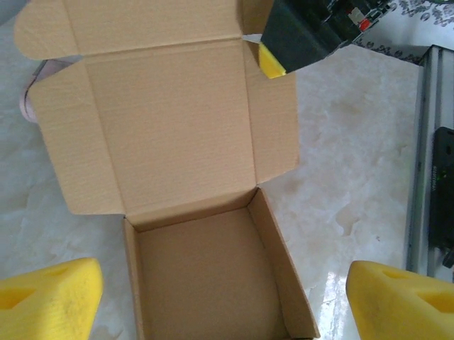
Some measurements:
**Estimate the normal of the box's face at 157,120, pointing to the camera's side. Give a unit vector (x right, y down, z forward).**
(0.28, 0.30, -0.91)

